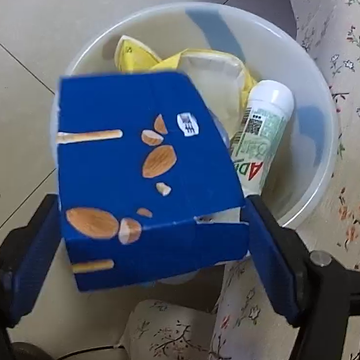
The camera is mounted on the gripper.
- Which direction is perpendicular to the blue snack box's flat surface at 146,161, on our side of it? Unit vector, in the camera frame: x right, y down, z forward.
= (0.15, -0.50, -0.85)
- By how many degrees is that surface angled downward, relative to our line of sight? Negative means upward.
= -33
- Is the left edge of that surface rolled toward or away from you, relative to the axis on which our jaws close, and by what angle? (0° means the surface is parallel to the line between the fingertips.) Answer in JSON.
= {"direction": "toward", "degrees": 4}
